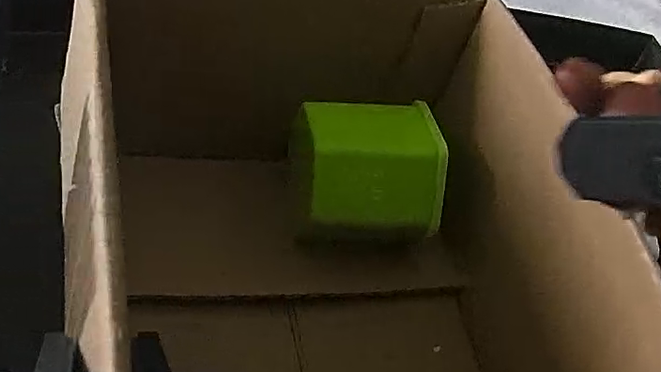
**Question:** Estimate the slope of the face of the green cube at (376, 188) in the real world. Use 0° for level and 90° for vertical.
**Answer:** 57 degrees

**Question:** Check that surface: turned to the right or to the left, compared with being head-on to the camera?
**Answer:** right

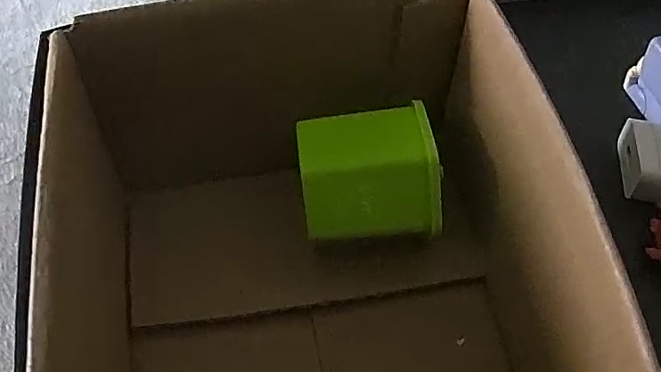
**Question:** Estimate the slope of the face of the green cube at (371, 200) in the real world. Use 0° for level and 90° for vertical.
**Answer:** 59 degrees

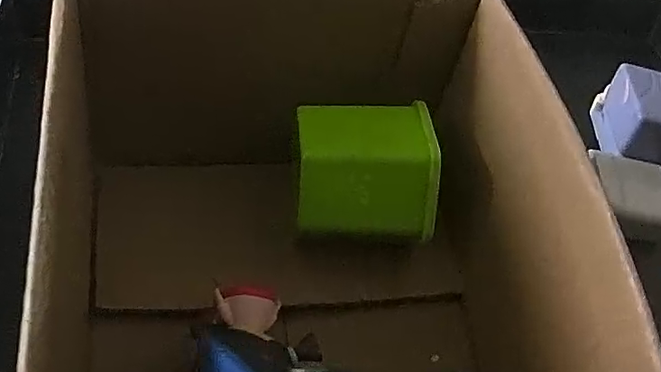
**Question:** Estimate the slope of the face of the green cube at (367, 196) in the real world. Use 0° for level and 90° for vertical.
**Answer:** 57 degrees

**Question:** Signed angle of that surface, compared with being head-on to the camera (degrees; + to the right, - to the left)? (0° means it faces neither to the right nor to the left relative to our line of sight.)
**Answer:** 13

